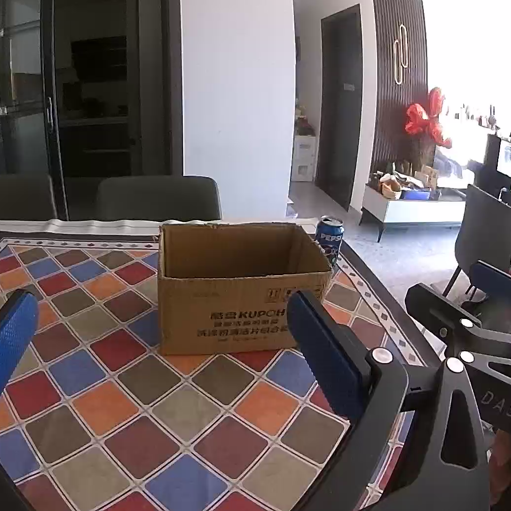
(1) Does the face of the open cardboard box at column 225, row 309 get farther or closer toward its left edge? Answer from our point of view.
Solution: Closer
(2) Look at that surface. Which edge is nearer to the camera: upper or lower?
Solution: Upper
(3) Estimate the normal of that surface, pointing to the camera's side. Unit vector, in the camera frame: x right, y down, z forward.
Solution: (0.23, 0.55, -0.80)
